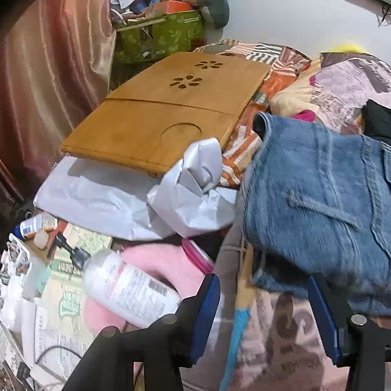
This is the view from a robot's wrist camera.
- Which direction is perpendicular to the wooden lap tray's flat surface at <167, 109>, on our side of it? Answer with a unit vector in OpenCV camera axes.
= (-0.07, -0.57, -0.82)
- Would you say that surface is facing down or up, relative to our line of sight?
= up
